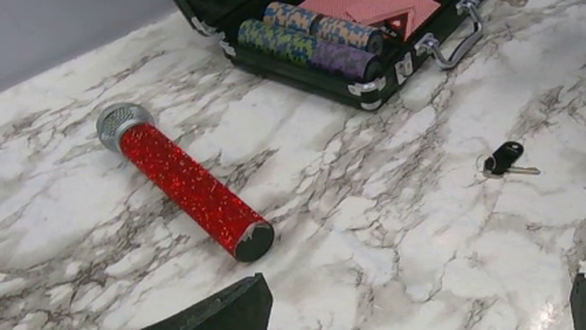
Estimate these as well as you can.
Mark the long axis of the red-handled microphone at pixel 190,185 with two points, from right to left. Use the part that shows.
266,251 and 104,111
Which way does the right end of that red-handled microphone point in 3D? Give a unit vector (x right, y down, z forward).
(0.61, 0.45, -0.65)
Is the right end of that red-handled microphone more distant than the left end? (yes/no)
No
